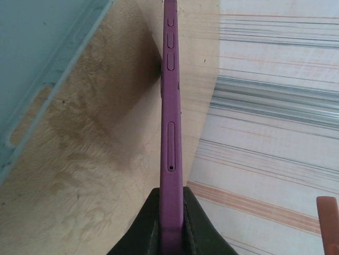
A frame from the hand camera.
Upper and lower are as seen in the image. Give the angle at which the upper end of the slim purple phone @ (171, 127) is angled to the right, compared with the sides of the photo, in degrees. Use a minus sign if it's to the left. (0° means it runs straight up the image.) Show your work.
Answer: Ends: upper (171, 0); lower (171, 254)
Result: 0
